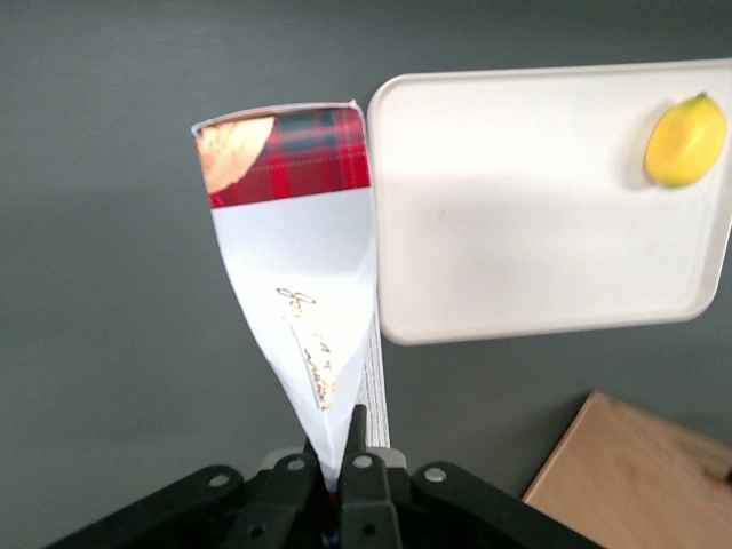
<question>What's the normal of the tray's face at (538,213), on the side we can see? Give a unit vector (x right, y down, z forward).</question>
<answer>x=0.08, y=0.30, z=-0.95</answer>
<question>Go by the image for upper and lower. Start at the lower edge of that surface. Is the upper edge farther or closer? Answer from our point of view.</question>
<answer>closer</answer>
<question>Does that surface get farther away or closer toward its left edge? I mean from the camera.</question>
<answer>closer</answer>
